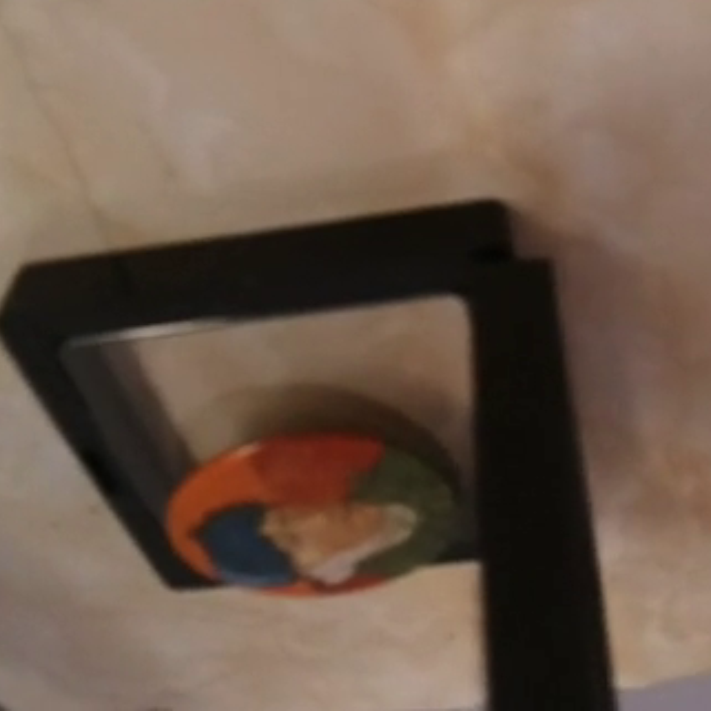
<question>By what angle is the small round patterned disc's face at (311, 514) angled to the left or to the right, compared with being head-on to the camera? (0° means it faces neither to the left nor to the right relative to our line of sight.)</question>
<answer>1 degree right</answer>
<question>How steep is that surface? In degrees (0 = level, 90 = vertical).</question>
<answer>7 degrees</answer>
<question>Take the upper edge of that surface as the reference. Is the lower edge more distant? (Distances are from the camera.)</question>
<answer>Yes</answer>
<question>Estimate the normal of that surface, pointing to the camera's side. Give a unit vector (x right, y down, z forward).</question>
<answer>(0.02, 0.69, -0.72)</answer>
